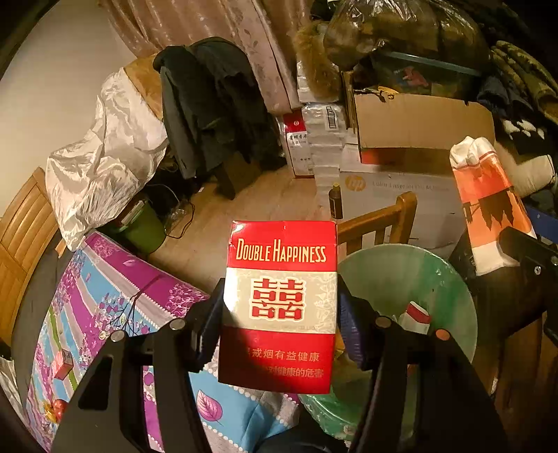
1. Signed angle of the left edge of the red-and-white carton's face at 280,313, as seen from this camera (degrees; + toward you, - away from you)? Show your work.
Normal (right, down, forward): [-0.13, -0.37, -0.92]
Result: -7
